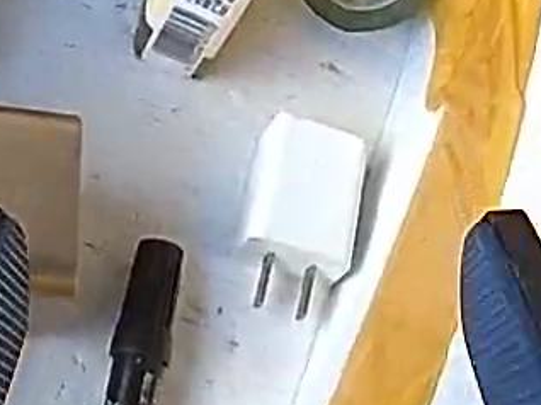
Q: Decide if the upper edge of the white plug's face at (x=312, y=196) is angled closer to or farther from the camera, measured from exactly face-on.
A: farther from the camera
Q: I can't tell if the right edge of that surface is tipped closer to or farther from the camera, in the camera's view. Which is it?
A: farther from the camera
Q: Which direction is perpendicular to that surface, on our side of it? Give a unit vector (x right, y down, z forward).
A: (0.27, -0.36, -0.89)
